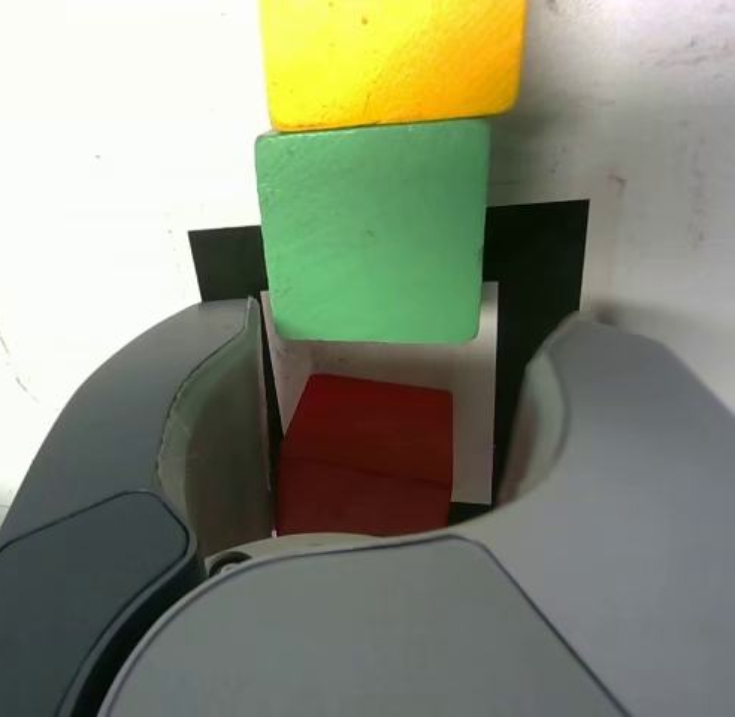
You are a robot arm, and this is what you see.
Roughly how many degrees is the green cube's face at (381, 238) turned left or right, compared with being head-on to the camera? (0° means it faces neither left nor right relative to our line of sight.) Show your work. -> Normal (right, down, forward): (-0.13, 0.45, -0.88)
Result: 6 degrees left
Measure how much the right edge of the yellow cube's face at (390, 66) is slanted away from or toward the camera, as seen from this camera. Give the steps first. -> Normal (right, down, forward): (-0.12, 0.48, -0.87)
Result: 5 degrees toward
